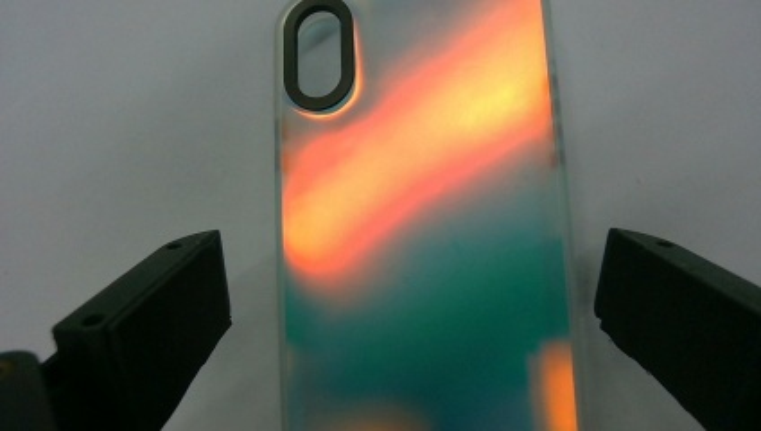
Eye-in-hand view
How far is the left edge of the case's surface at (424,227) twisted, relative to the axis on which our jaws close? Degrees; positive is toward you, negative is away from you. -7
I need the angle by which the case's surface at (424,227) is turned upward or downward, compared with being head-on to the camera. Up by 4 deg.
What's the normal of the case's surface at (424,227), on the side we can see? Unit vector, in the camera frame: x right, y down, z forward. [-0.11, -0.11, -0.99]
